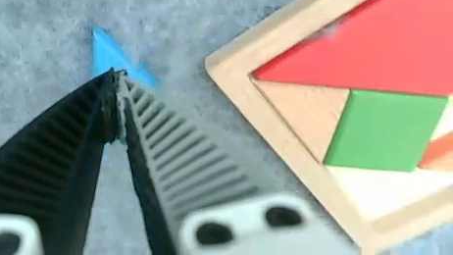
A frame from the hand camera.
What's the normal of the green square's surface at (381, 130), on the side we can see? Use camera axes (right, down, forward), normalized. x=0.14, y=0.63, z=-0.76
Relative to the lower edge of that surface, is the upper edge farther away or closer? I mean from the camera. closer
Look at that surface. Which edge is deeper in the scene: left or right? right
